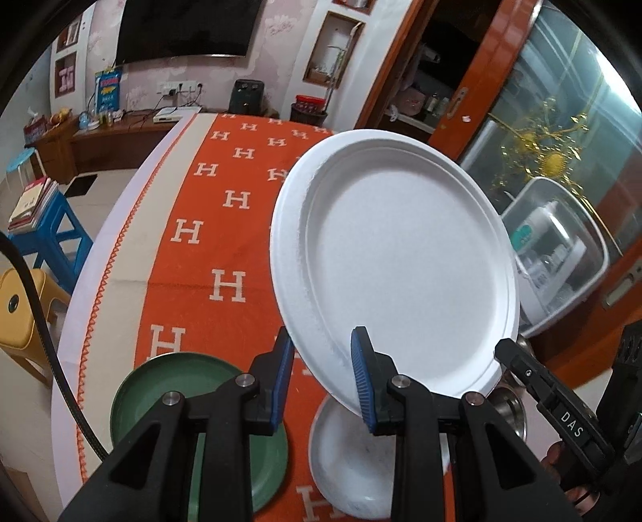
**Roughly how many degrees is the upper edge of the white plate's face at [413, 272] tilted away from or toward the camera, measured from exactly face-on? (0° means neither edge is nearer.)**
19° away from the camera

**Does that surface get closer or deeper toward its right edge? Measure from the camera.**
Deeper

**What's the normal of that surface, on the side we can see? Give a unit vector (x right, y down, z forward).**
[0.27, -0.31, -0.91]

